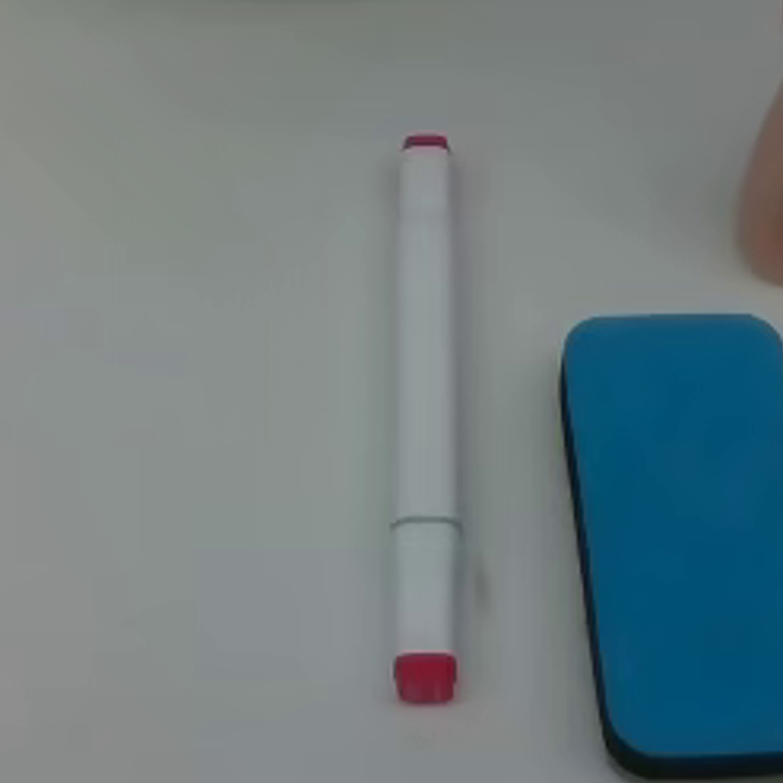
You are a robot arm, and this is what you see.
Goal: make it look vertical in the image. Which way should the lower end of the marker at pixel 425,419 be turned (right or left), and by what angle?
0 degrees
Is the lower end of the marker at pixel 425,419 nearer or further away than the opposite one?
nearer
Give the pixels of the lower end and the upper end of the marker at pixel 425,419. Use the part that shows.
427,702 and 423,137
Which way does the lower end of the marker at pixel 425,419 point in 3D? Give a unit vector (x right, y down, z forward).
x=-0.01, y=0.78, z=-0.62
